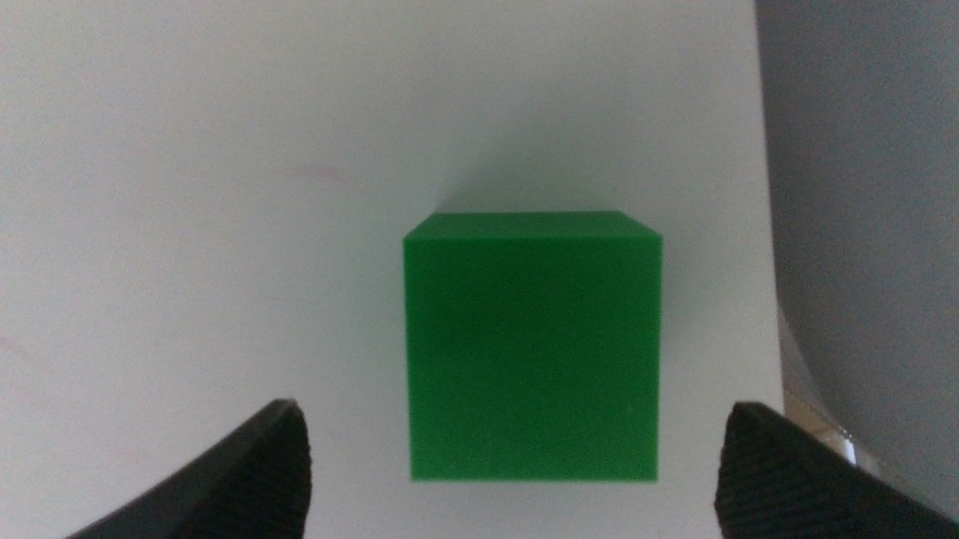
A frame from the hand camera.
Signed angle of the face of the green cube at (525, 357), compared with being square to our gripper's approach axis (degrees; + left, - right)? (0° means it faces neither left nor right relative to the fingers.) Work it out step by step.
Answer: Normal (right, down, forward): x=-0.04, y=0.16, z=-0.99
Fingers: x=0.00, y=-0.35, z=0.94
Result: 2
